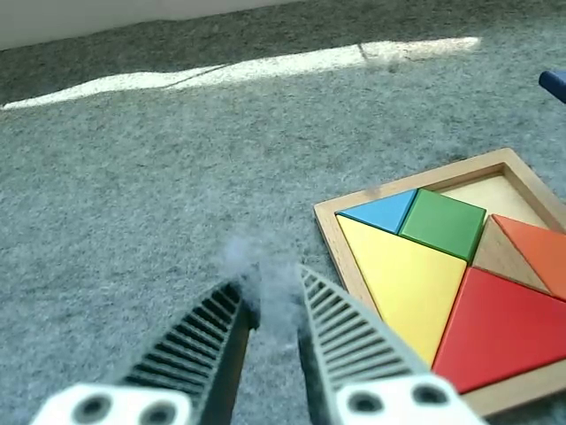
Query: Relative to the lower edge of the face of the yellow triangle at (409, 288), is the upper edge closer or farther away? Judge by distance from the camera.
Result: Farther away
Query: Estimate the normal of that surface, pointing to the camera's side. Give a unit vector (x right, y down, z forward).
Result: [-0.13, -0.61, -0.78]
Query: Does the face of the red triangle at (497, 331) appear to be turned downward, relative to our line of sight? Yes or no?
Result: No
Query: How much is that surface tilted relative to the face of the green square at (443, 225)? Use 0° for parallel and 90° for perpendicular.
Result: 1 degree
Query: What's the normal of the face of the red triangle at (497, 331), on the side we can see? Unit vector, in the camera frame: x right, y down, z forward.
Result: [-0.11, -0.60, -0.79]
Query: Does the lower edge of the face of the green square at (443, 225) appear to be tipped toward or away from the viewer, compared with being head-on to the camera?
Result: Toward the viewer
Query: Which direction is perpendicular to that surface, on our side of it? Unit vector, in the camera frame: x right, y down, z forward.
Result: [-0.12, -0.61, -0.78]
